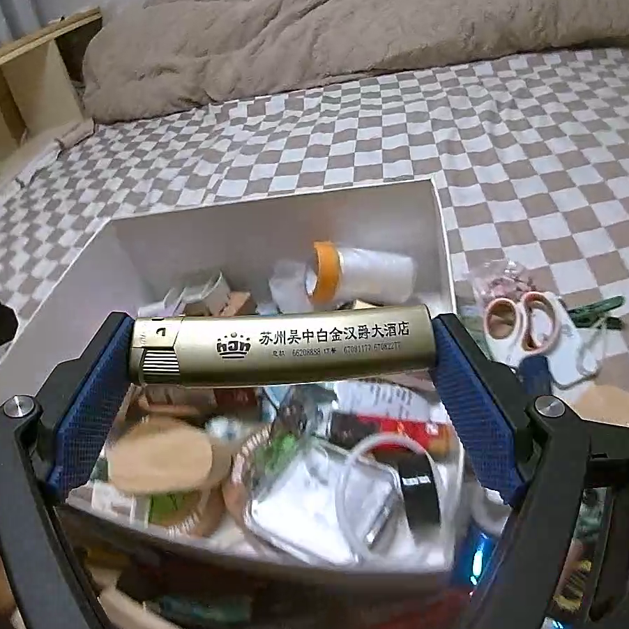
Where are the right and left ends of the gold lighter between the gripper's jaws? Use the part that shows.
column 433, row 333 and column 129, row 354
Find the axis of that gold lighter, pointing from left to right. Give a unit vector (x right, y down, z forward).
(0.99, -0.08, 0.09)
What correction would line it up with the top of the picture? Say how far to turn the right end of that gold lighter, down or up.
Turn it down by 4 degrees.
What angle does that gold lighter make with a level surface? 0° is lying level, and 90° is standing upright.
13 degrees.
